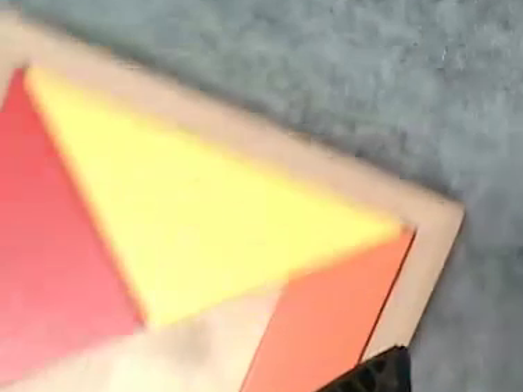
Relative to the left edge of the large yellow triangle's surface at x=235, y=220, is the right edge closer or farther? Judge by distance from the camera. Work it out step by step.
Normal (right, down, forward): [-0.23, 0.05, -0.97]
Result: Closer
